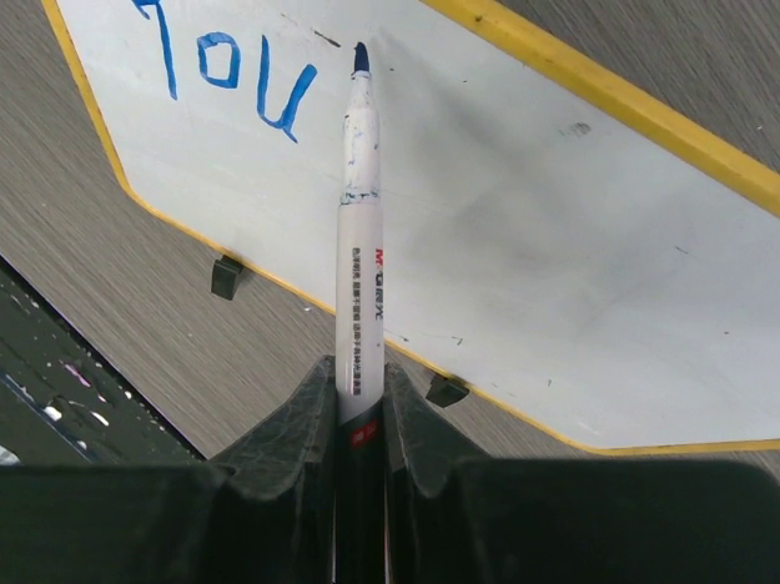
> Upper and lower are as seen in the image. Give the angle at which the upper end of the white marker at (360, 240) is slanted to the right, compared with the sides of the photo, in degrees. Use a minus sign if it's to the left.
0
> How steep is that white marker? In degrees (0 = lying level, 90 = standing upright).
21°.
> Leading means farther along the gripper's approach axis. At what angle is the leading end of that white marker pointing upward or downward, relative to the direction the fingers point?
38° up.
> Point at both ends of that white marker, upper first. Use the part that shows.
(362, 44) and (359, 422)
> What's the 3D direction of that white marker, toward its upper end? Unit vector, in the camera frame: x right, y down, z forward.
x=0.00, y=-1.00, z=0.07
